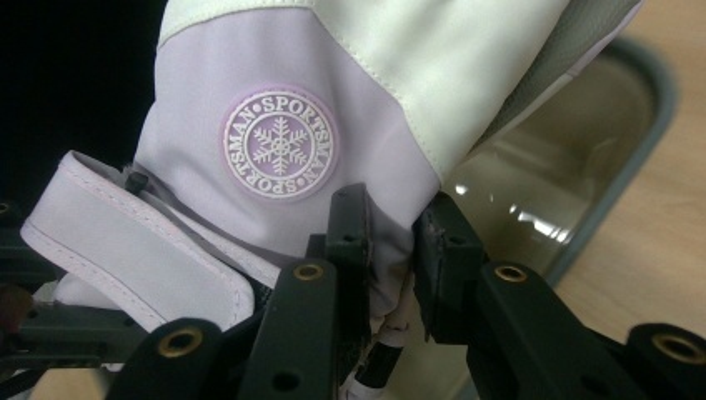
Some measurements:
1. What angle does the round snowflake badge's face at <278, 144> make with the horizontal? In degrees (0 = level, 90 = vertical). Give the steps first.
Normal (right, down, forward): x=0.05, y=0.28, z=-0.96
Up: x=-0.33, y=-0.39, z=-0.86
Result: 46 degrees
